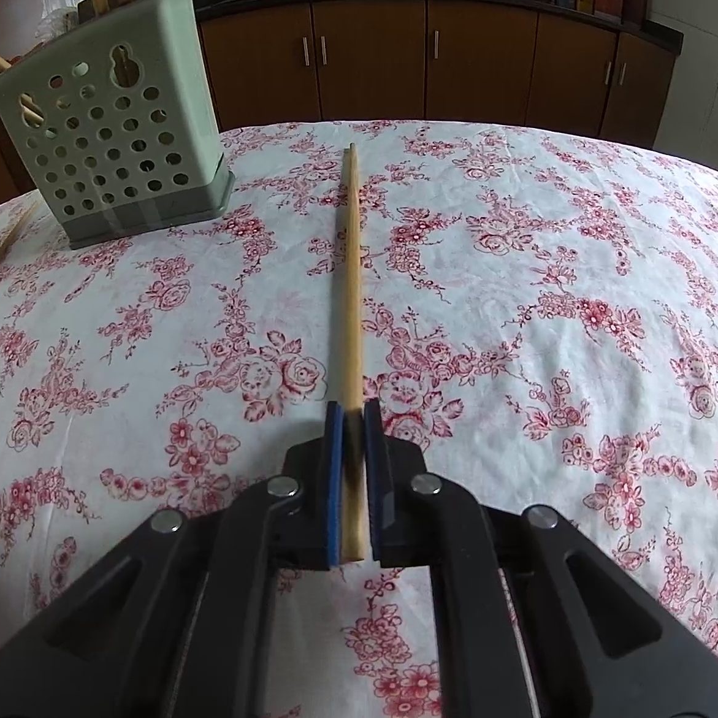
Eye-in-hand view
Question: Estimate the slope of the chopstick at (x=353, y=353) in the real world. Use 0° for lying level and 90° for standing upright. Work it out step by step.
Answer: Ends: upper (x=353, y=143); lower (x=354, y=561)
Axis, lower to upper (right, down, forward): [-0.01, -0.83, 0.56]
Up: [-0.03, -0.55, -0.83]
Result: 1°.

